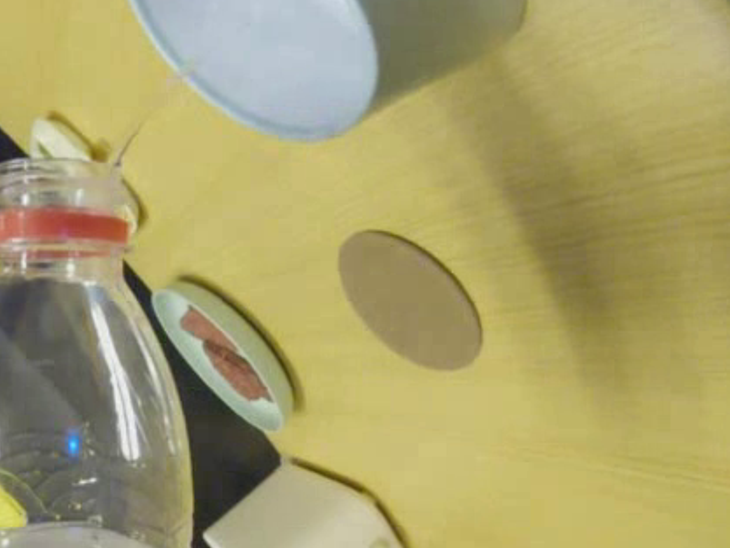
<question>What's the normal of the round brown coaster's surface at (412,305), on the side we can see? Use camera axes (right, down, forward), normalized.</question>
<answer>(-0.63, 0.53, -0.57)</answer>
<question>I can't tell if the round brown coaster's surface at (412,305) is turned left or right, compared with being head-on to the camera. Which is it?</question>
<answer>Left.</answer>
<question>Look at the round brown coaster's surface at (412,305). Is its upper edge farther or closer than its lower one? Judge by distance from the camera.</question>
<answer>Closer.</answer>
